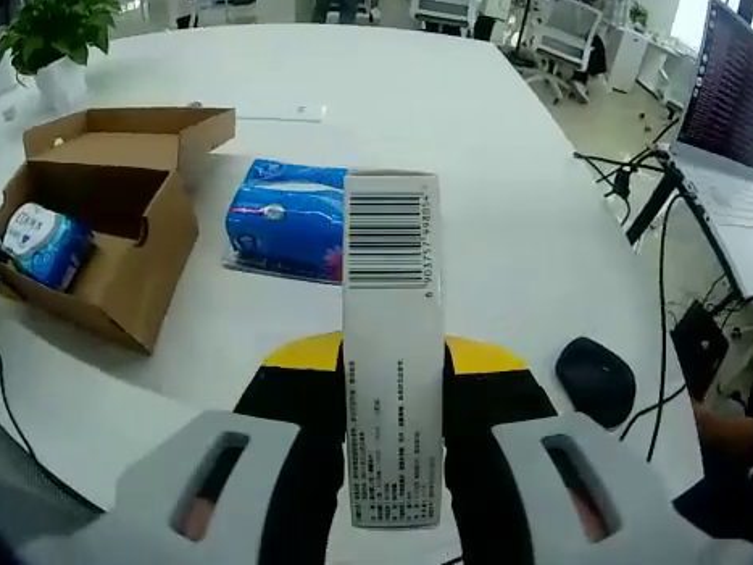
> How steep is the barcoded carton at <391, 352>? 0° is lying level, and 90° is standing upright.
28°
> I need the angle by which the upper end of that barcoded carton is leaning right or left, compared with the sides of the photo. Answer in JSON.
{"direction": "left", "degrees": 2}
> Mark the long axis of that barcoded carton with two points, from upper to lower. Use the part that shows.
<386, 170> and <397, 527>
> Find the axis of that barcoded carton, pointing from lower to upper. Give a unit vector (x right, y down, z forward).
(-0.02, -1.00, 0.08)
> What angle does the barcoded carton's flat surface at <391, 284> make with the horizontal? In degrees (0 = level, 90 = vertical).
30°
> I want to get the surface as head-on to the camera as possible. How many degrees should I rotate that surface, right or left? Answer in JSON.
{"turn": "left", "degrees": 4}
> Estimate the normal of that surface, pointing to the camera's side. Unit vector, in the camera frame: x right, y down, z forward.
(0.02, -0.04, -1.00)
